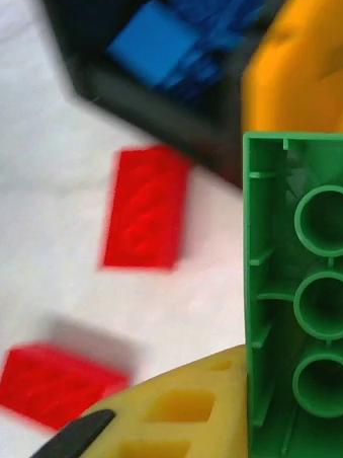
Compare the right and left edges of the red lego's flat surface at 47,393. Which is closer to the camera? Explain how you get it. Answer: Normal (right, down, forward): [-0.51, -0.14, -0.85]
Result: right
